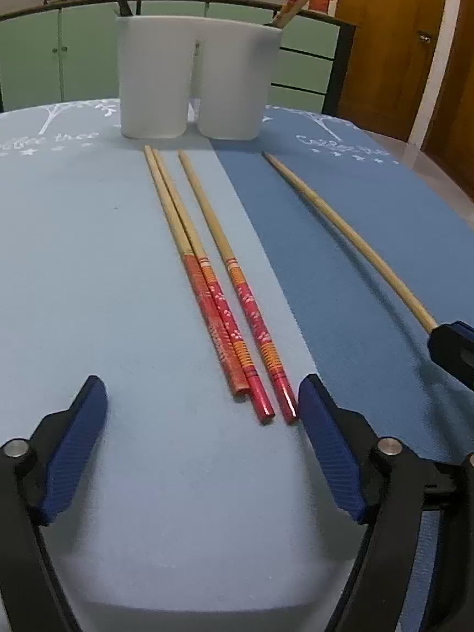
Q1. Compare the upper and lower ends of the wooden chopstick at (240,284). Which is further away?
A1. the upper end

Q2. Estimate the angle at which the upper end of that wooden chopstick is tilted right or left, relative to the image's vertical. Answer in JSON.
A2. {"direction": "left", "degrees": 23}

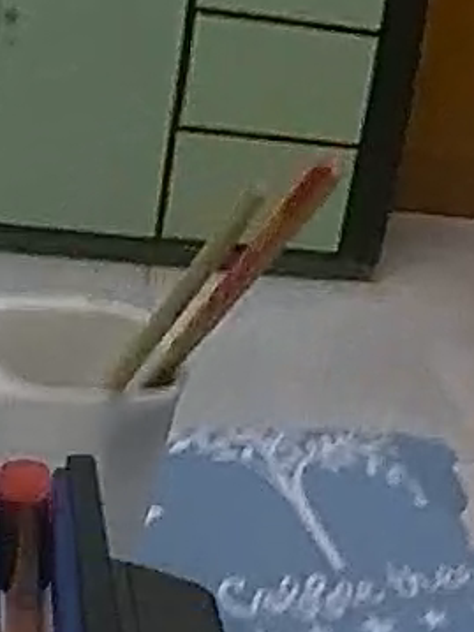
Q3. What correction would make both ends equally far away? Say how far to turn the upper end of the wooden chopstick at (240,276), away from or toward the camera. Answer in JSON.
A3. {"turn": "away", "degrees": 27}

